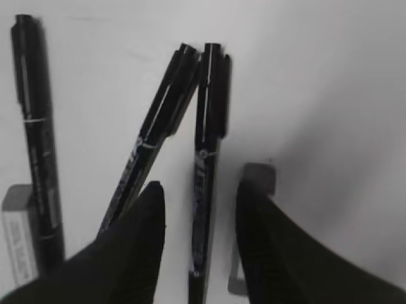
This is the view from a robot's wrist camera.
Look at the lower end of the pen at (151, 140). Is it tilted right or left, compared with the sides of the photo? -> Left.
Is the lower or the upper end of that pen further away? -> Lower.
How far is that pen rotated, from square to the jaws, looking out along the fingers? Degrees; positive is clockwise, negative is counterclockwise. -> 28
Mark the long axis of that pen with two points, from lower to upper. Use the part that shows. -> (102, 235) and (196, 49)
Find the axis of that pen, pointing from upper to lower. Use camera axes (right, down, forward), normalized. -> x=-0.47, y=0.84, z=0.26
